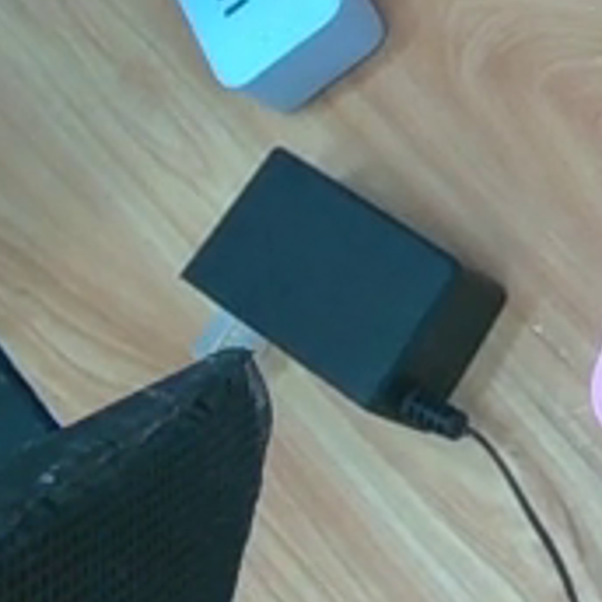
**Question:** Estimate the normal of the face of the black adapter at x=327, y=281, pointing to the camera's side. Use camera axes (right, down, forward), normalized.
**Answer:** (-0.53, -0.27, -0.80)

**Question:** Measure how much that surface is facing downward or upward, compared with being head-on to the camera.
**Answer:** up by 19°

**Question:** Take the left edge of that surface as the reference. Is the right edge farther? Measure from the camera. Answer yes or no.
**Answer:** no

